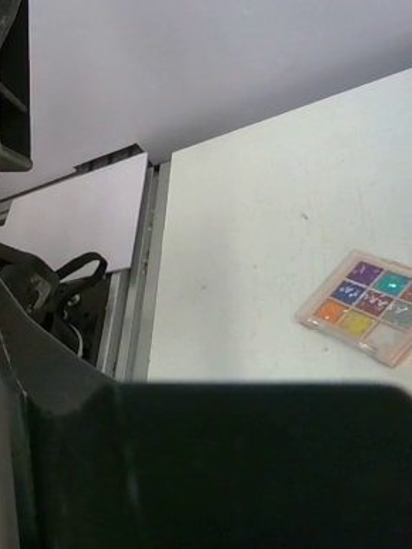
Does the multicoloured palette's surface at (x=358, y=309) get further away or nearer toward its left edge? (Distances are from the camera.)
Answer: further away
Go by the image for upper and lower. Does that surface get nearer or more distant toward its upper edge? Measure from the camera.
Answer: more distant
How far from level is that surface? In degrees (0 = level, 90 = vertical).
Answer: 1°
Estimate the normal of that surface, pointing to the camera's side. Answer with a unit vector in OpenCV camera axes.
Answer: x=-0.38, y=-0.59, z=-0.72
